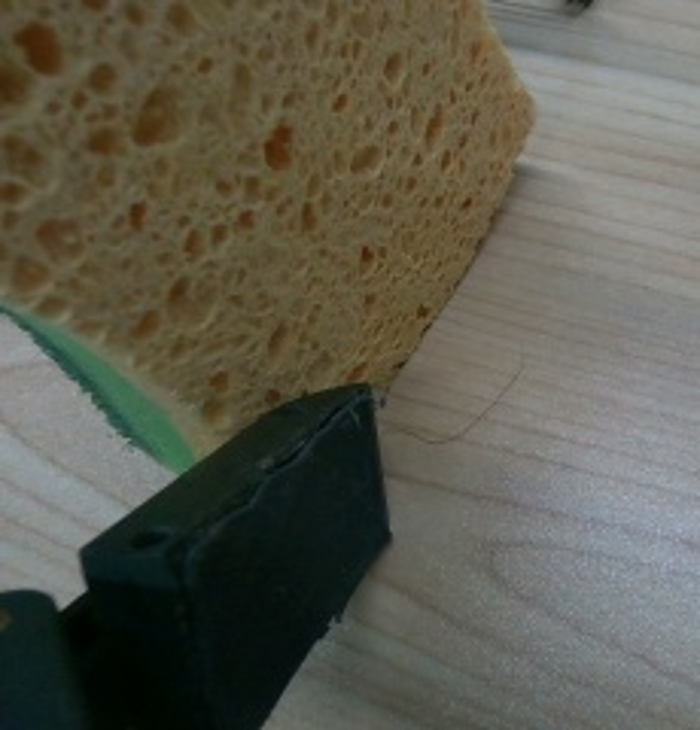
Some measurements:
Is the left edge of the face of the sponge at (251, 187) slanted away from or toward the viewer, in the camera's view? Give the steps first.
Normal (right, down, forward): x=0.74, y=0.31, z=-0.60
Result: Toward
